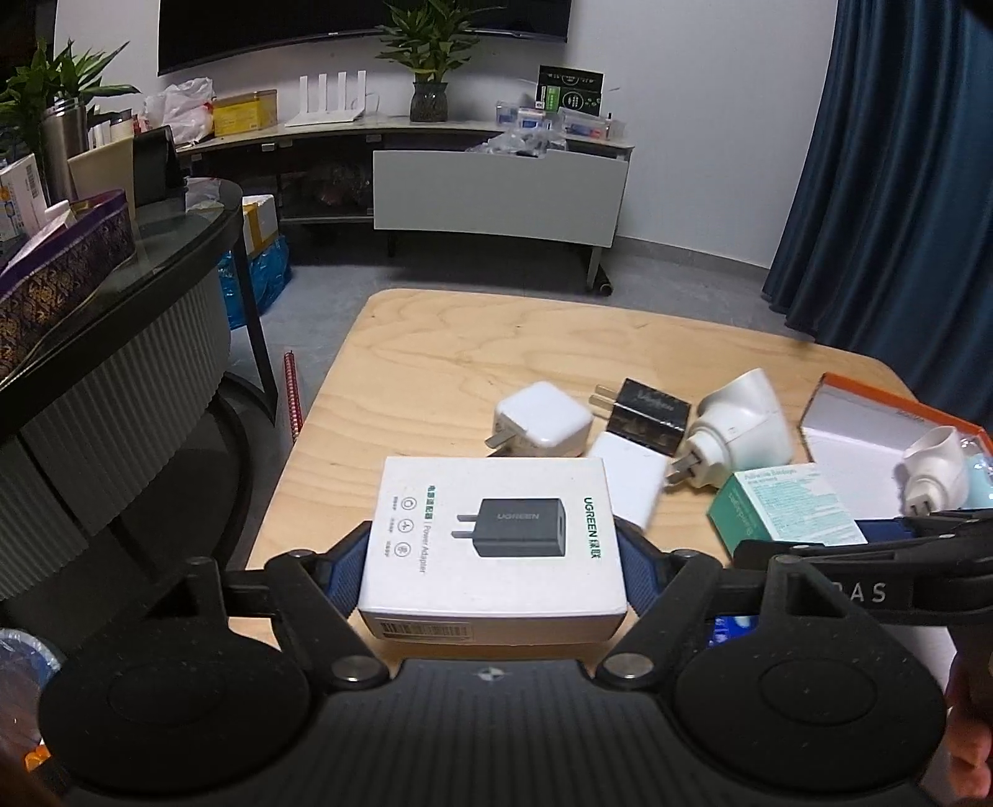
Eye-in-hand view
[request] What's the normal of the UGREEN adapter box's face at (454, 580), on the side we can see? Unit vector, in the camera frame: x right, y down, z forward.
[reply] [0.00, -0.73, -0.68]
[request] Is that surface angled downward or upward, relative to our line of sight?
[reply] upward
